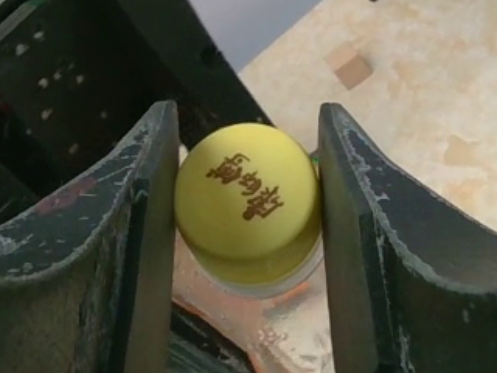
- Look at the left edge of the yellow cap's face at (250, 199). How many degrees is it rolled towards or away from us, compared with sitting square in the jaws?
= away by 5°
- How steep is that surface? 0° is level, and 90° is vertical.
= 35°
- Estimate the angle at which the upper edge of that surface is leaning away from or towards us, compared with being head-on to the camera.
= away by 18°
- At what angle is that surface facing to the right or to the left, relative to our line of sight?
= left by 7°
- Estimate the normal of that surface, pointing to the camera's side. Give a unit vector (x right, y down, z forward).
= [-0.11, -0.33, -0.94]
